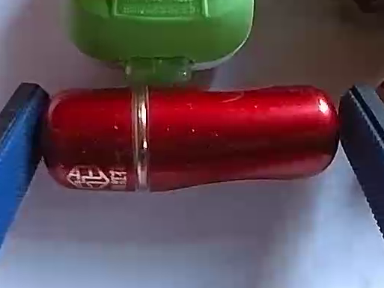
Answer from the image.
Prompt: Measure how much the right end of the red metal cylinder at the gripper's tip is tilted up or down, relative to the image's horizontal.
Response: 1° up

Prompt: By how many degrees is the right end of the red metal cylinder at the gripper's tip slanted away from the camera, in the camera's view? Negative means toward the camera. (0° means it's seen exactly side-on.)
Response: 6

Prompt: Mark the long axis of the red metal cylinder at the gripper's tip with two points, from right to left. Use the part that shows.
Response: x=338, y=130 and x=42, y=138

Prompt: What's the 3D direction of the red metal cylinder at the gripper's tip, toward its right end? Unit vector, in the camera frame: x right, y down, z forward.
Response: (0.99, -0.03, 0.10)

